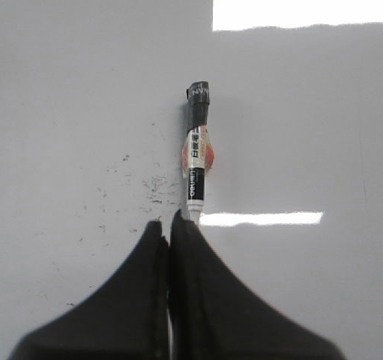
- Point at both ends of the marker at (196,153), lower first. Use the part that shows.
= (195,224) and (198,81)
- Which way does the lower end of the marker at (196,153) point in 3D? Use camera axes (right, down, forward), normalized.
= x=-0.03, y=0.98, z=-0.17
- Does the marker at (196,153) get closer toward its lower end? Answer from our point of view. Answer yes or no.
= yes
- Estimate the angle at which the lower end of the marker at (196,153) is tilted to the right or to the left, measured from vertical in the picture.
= left by 1 degree
